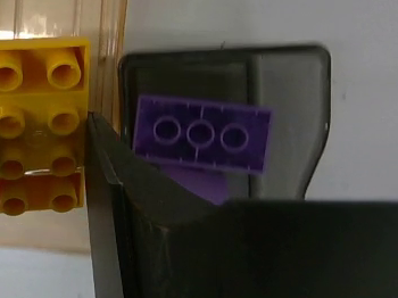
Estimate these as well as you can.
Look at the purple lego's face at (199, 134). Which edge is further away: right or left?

the right edge

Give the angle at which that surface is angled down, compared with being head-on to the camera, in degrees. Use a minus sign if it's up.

9

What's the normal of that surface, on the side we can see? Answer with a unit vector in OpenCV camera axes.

x=0.18, y=0.18, z=-0.97

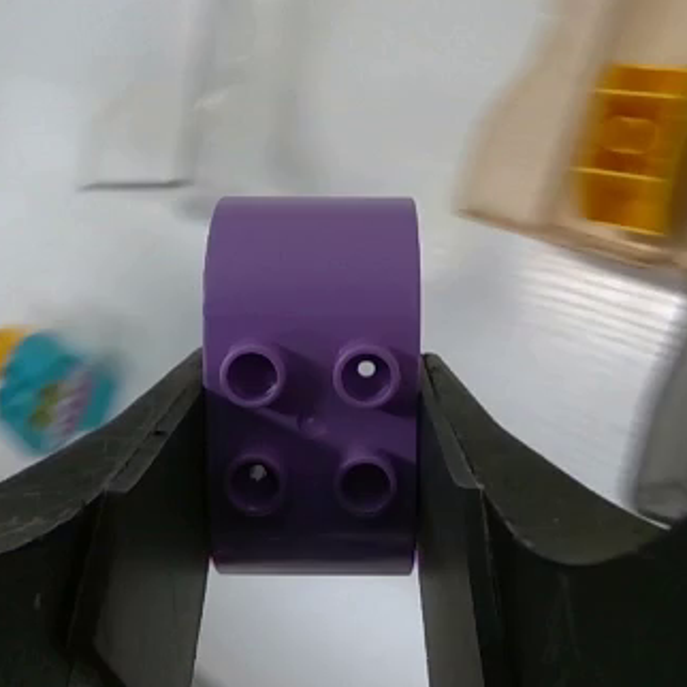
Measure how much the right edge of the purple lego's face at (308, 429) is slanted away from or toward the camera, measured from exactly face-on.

toward the camera by 6°

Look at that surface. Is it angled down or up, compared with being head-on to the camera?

down

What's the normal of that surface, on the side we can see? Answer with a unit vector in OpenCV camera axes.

x=-0.05, y=0.17, z=-0.98

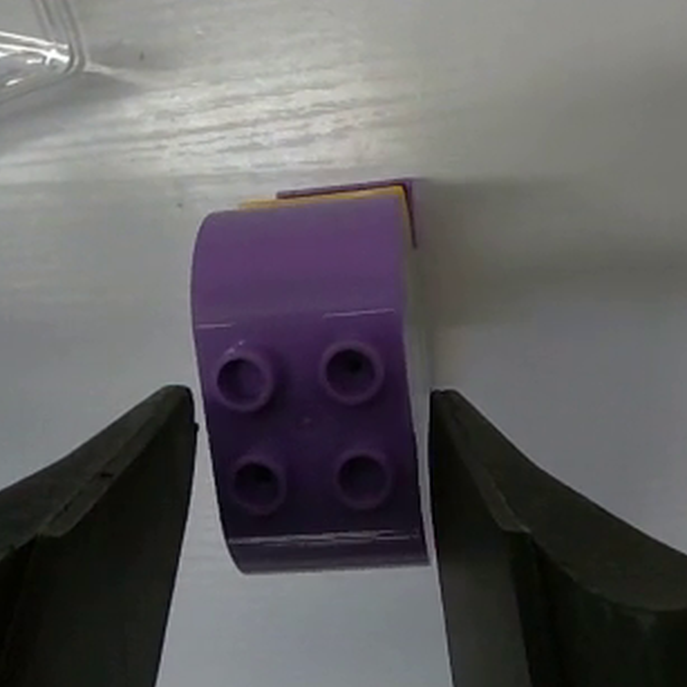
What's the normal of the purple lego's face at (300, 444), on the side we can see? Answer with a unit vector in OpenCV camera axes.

x=-0.07, y=0.25, z=-0.97

